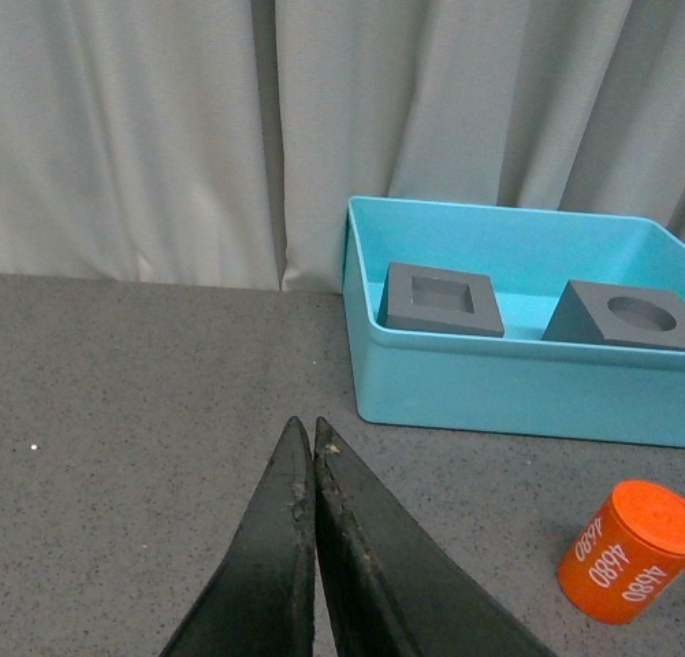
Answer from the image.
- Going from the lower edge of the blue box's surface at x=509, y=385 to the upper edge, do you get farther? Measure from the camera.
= no
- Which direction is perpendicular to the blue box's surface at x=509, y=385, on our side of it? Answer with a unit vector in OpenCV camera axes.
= (0.03, 0.66, -0.75)
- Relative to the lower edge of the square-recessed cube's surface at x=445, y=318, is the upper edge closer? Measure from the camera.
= no
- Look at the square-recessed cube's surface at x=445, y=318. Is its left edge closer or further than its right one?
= closer
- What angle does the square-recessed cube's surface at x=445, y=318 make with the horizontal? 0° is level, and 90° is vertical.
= 0°
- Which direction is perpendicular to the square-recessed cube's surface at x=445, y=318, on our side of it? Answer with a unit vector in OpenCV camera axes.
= (0.14, -0.81, -0.57)
